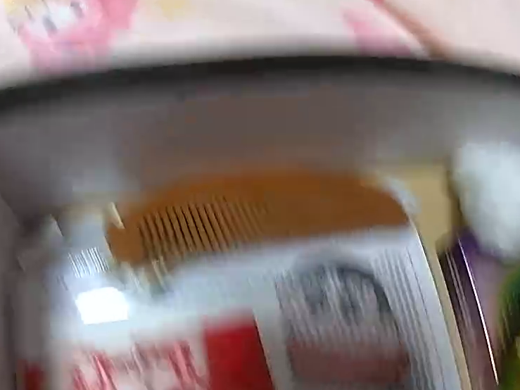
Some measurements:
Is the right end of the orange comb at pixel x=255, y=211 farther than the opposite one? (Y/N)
Y
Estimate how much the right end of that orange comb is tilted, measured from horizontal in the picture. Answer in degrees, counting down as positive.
-9
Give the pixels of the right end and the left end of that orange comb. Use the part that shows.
x=405, y=191 and x=105, y=237
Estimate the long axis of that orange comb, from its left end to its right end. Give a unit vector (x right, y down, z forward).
(0.96, -0.14, 0.24)
